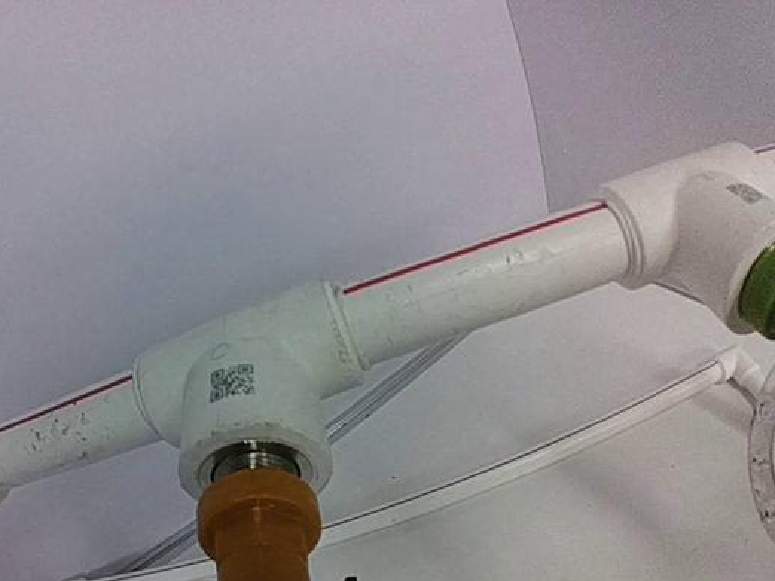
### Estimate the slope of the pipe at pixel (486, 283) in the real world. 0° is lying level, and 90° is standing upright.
1 deg.

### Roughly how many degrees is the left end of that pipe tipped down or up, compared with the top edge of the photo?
Down by 19 deg.

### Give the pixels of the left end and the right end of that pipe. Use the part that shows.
(350, 330) and (622, 235)

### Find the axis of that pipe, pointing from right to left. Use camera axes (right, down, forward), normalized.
(-0.94, 0.33, -0.04)

